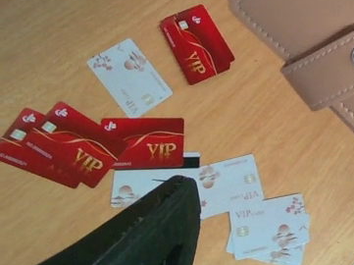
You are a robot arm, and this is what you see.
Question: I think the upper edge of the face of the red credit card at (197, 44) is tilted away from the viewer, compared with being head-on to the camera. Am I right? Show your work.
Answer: Normal (right, down, forward): (0.05, -0.21, -0.98)
Result: Yes.

